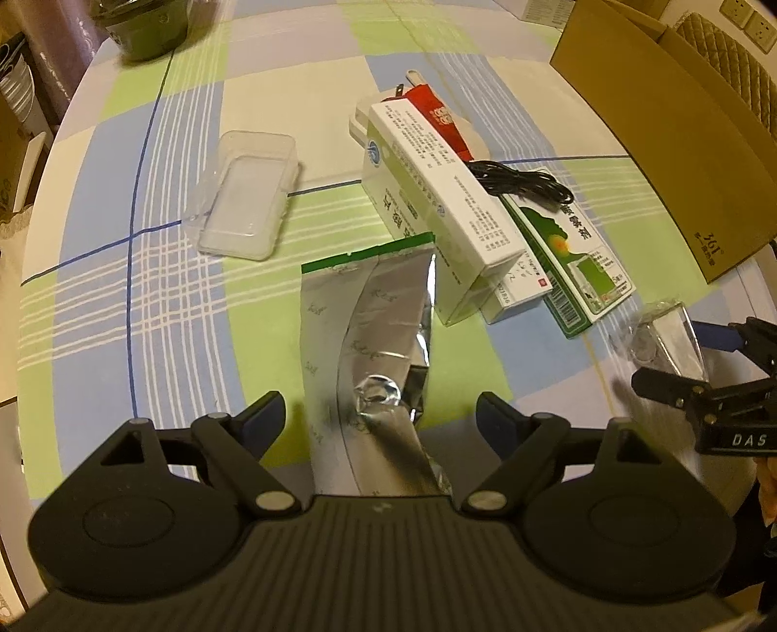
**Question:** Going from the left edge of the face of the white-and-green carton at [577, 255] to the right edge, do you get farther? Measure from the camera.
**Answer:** Yes

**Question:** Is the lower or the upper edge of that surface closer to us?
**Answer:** Lower

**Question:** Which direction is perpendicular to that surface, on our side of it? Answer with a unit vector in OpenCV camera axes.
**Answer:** (0.10, -0.36, -0.93)

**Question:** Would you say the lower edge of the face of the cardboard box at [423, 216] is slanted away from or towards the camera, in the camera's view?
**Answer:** Away

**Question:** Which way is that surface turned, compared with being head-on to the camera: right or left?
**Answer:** Left

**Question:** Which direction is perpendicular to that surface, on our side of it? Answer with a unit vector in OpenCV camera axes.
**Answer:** (-0.89, 0.36, -0.29)

